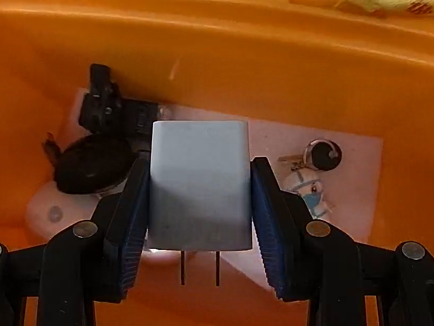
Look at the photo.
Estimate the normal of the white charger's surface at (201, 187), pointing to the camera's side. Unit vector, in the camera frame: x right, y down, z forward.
[0.00, -0.09, -1.00]
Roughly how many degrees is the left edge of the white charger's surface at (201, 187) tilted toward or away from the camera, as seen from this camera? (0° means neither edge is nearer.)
away from the camera by 2 degrees
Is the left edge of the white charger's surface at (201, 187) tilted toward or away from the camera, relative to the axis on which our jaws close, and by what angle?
away from the camera by 3 degrees
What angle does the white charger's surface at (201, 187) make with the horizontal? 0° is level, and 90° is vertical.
7 degrees
